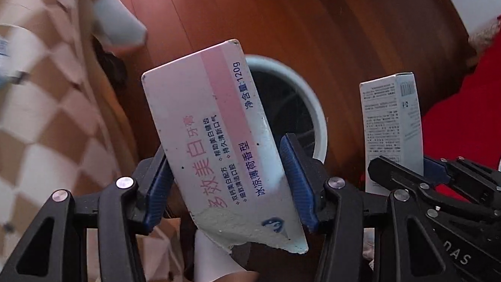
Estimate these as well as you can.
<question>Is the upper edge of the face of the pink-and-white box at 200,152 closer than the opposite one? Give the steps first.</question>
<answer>Normal (right, down, forward): [0.13, 0.20, -0.97]
Result: Yes</answer>
